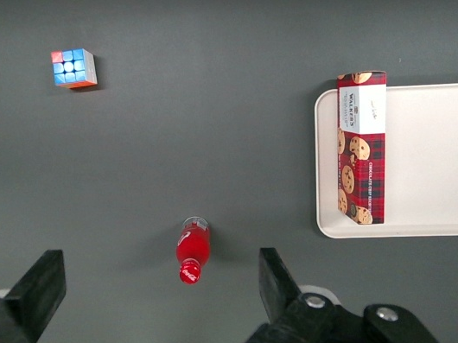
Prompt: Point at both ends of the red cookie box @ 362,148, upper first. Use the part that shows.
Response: 361,72 and 361,224

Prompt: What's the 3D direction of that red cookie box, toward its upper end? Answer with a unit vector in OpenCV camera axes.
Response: (-0.04, -0.98, -0.20)

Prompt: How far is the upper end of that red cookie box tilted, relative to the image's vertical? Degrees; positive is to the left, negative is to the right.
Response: 0

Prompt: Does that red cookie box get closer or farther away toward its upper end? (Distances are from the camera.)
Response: closer

